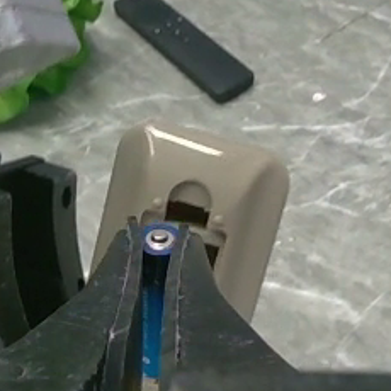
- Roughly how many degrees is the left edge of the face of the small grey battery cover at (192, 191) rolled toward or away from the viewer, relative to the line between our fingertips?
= away from the viewer by 11 deg
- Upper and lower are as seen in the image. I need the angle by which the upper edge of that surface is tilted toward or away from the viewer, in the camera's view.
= toward the viewer by 5 deg
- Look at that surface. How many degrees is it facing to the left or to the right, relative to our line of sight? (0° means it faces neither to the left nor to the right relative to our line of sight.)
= to the left by 11 deg
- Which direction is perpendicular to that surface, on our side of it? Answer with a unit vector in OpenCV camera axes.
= [-0.19, 0.08, -0.98]
